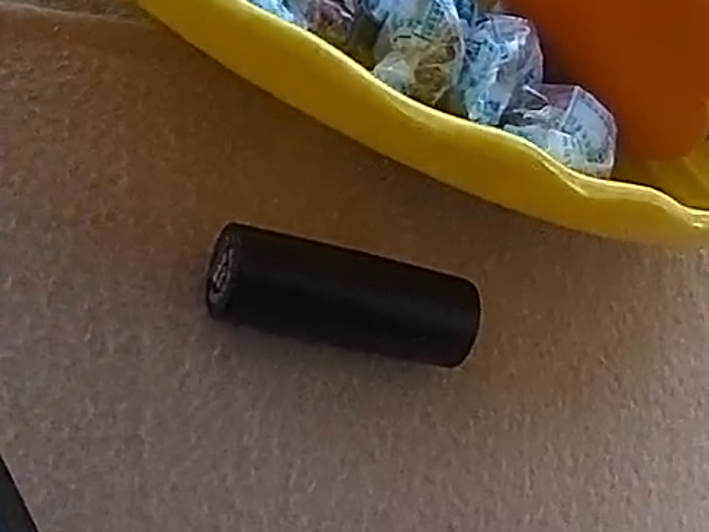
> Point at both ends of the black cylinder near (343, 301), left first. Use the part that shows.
(207, 263) and (477, 340)
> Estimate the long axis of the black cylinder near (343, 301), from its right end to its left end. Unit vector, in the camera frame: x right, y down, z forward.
[-0.88, -0.24, -0.41]
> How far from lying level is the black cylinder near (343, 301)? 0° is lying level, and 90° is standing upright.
1°
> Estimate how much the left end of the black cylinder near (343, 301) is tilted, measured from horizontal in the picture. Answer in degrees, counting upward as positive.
16
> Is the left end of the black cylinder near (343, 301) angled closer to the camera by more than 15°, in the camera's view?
yes
